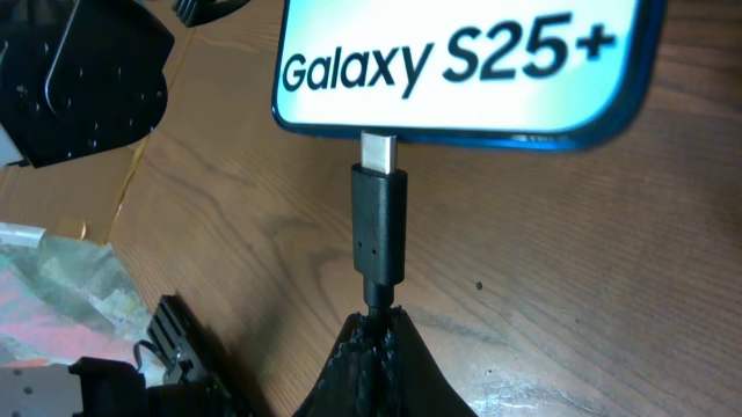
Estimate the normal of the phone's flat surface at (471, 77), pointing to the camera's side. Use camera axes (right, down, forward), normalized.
x=-0.62, y=-0.04, z=-0.79
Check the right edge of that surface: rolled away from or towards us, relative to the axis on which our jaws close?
Towards us.
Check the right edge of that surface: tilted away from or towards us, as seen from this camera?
Towards us.
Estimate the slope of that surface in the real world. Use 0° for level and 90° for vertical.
11°.
